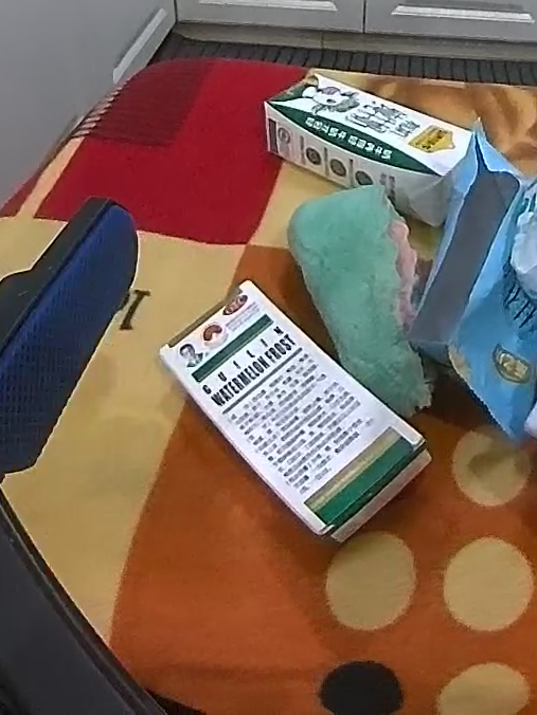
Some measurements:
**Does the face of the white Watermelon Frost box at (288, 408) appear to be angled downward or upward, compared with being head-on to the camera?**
upward

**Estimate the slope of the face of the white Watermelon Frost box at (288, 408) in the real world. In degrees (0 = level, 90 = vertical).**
16°

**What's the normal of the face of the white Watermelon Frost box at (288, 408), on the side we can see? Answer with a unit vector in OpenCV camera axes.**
[-0.31, -0.42, -0.85]

